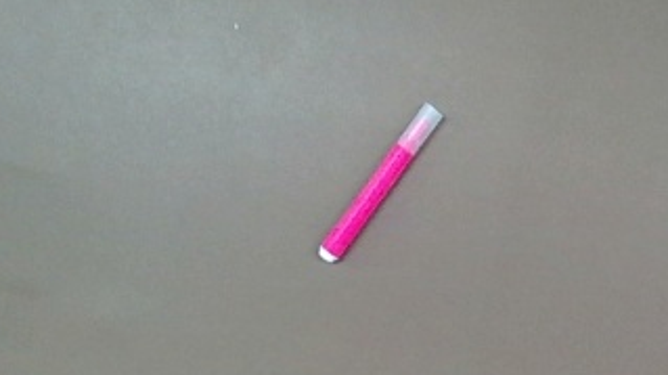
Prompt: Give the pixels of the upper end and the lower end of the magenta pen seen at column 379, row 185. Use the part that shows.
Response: column 436, row 108 and column 323, row 260

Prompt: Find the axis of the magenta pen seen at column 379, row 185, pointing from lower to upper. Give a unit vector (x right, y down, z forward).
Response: x=0.60, y=-0.80, z=-0.02

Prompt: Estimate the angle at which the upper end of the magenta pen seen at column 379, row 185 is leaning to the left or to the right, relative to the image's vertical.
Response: to the right by 37 degrees

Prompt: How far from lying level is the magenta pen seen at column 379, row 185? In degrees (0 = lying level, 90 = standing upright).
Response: 3 degrees

